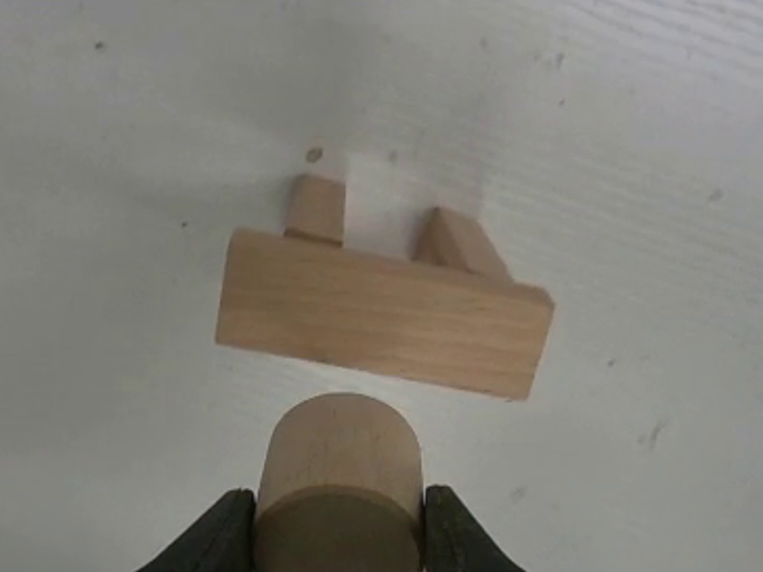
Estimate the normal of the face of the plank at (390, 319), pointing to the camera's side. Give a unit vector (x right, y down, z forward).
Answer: x=0.04, y=0.28, z=-0.96
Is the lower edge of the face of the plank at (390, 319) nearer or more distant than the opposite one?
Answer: More distant.
